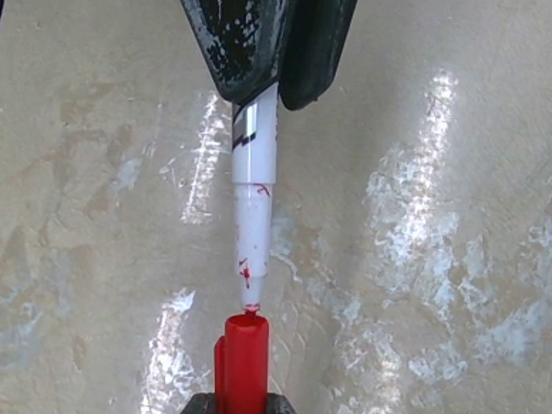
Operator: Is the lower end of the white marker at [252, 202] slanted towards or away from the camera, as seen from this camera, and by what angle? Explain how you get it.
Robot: Ends: lower [251, 310]; upper [253, 83]
Axis, upper to lower (right, down, forward): x=-0.02, y=0.99, z=0.12
Result: 6° away from the camera
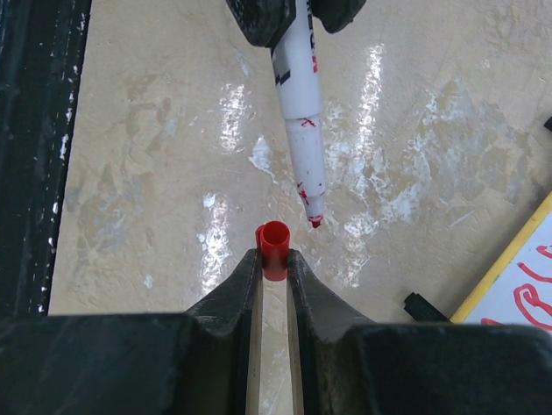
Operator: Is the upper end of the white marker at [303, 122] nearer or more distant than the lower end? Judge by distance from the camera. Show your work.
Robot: Ends: upper [289, 1]; lower [315, 227]
Axis, lower to upper (right, down, forward): x=-0.15, y=-0.85, z=-0.51
Result: nearer
